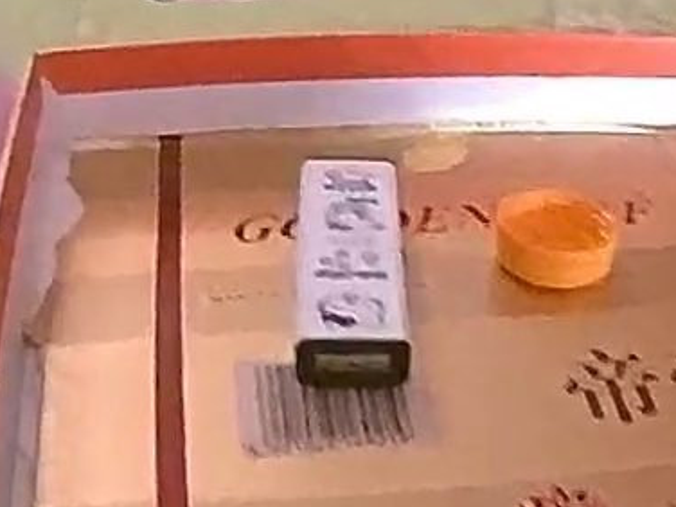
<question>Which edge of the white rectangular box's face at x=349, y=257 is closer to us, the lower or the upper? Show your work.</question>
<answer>Normal (right, down, forward): (0.04, -0.82, -0.57)
Result: lower</answer>
